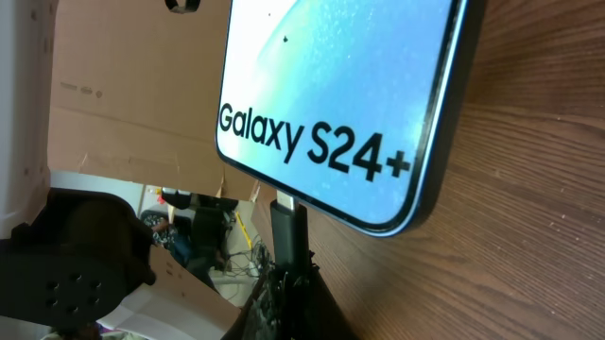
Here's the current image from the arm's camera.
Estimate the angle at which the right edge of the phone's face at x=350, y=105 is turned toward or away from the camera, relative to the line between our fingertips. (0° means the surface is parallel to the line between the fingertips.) toward by 46 degrees
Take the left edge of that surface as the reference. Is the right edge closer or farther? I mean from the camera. closer
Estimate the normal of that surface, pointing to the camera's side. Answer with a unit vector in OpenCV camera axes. (-0.71, -0.03, -0.70)
